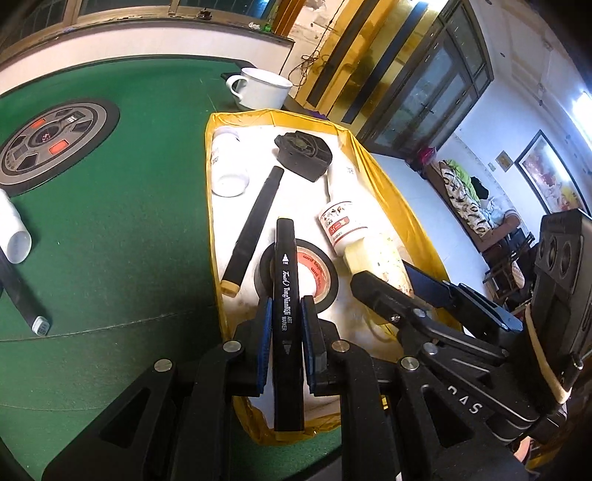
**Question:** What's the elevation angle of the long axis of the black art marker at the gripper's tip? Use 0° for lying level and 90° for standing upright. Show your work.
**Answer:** Ends: upper (285, 218); lower (288, 432)
Axis, lower to upper (right, down, forward): [-0.04, -0.77, 0.63]
Up: [0.40, -0.56, -0.73]
Result: 3°

